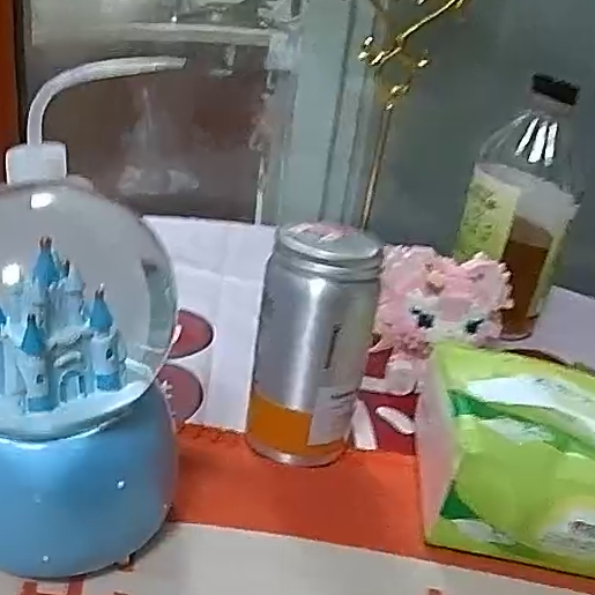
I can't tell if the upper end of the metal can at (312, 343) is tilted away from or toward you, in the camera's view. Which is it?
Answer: toward me
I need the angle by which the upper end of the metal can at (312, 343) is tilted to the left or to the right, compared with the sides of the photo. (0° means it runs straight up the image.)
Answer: to the right by 10 deg
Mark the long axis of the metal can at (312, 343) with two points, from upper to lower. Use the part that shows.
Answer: (332, 224) and (291, 464)
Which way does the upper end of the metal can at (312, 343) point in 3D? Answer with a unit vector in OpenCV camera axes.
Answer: x=0.15, y=-0.94, z=-0.30
